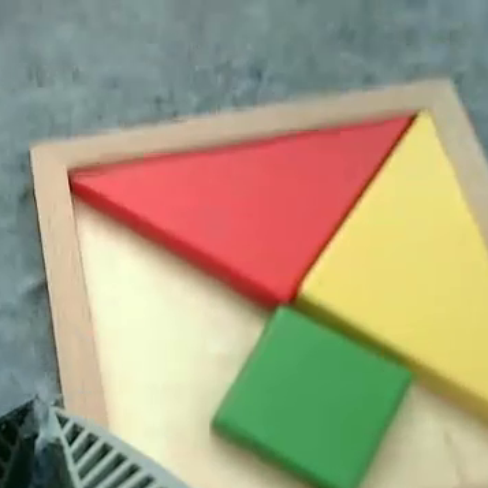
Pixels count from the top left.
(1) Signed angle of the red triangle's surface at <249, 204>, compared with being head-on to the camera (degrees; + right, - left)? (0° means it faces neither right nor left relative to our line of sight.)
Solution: 9
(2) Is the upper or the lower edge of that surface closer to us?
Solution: Lower
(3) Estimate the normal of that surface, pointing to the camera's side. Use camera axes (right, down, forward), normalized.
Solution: x=0.13, y=-0.49, z=-0.86
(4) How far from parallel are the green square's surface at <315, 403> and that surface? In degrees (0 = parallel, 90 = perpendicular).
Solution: 2 degrees
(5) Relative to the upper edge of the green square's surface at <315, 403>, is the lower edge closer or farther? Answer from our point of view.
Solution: Closer
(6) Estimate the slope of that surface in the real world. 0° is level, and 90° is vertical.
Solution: 1 degree
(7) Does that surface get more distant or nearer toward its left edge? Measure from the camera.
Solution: Nearer
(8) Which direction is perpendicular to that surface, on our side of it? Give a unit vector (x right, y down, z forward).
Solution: x=0.15, y=-0.47, z=-0.87
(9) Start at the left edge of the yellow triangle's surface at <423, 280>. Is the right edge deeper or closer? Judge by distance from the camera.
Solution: Deeper
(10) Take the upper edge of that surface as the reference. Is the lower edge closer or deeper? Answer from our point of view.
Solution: Closer
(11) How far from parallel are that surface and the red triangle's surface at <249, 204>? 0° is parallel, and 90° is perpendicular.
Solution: 3 degrees
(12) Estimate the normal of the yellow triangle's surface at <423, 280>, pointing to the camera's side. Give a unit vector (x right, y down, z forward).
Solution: x=0.18, y=-0.47, z=-0.86
